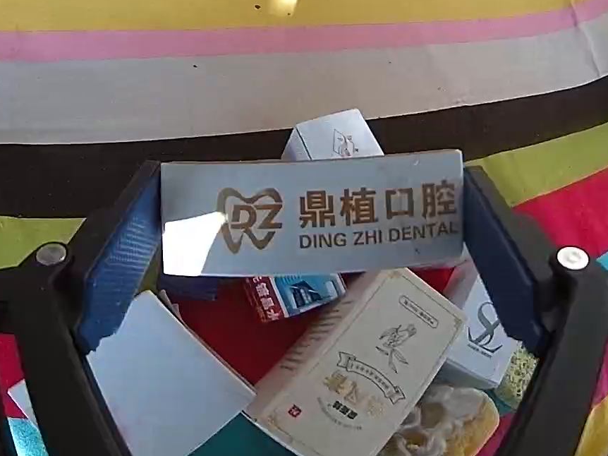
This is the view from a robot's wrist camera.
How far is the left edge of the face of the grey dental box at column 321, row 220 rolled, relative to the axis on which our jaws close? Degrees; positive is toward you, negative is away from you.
-1
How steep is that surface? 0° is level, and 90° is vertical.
27°
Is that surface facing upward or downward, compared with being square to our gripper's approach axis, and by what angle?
33° upward
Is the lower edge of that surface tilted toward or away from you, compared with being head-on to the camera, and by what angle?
4° away from me
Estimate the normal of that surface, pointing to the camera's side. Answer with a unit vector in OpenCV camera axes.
x=-0.02, y=0.09, z=-1.00
